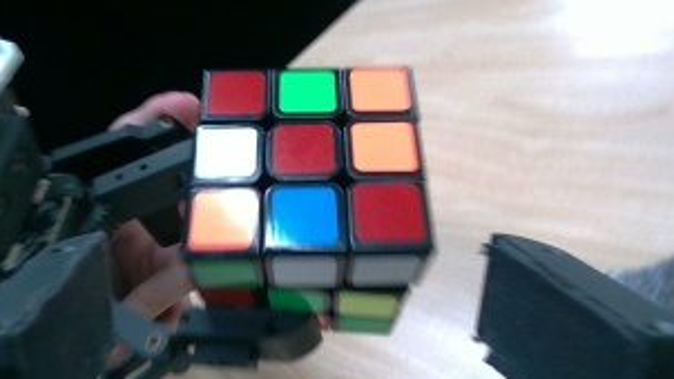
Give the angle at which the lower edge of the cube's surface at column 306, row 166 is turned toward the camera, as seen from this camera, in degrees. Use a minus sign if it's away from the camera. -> 34
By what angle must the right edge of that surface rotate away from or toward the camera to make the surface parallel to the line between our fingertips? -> Turn it away from the camera by 3°.
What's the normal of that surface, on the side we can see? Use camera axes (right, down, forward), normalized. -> (0.10, -0.51, -0.85)
